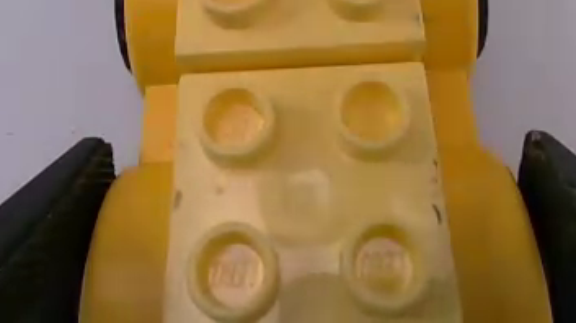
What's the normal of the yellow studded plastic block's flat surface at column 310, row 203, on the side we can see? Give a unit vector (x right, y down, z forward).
x=-0.06, y=-0.22, z=-0.97
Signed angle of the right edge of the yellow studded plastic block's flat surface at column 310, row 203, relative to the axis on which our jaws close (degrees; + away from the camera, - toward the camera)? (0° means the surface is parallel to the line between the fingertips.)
-1
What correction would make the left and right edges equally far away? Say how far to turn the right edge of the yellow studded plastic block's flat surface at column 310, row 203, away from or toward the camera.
turn it away from the camera by 2°
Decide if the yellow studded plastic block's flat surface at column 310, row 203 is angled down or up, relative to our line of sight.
up
